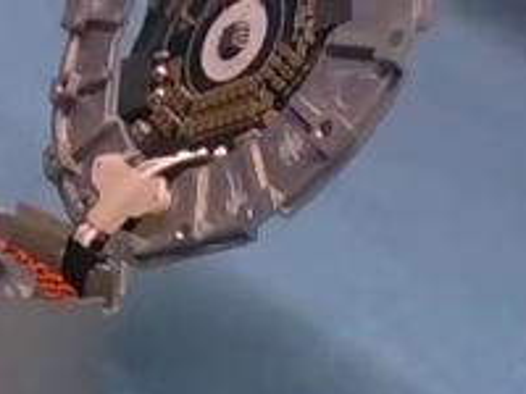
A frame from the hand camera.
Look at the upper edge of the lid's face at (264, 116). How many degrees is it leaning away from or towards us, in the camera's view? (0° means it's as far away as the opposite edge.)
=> Away from us by 4°
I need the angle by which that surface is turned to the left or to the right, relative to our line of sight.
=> To the left by 29°
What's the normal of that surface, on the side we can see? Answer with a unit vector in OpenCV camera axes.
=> (-0.48, -0.01, -0.88)
